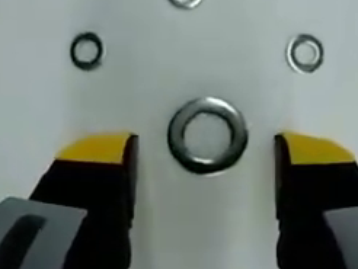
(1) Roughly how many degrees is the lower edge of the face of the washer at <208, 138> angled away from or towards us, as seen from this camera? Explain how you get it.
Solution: Normal (right, down, forward): (-0.09, 0.06, -0.99)
Result: 4 degrees away
